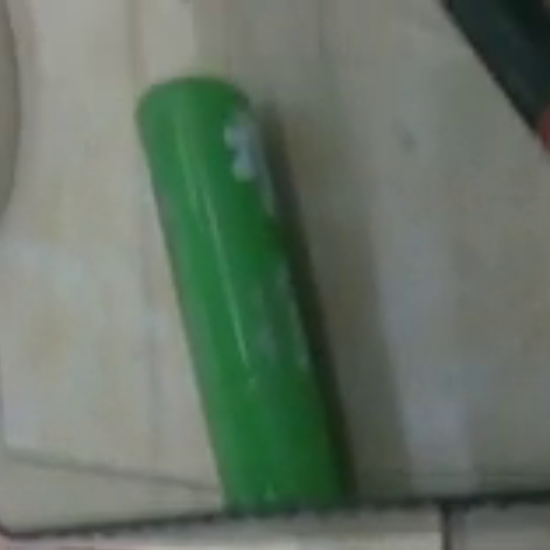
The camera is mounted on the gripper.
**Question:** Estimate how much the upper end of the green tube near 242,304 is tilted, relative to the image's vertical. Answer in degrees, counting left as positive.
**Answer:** 12

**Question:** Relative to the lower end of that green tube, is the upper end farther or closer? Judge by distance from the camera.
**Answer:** farther

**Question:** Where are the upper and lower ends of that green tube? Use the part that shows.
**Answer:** 193,77 and 286,511

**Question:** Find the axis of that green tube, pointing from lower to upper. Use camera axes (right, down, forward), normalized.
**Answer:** x=-0.15, y=-0.94, z=0.30

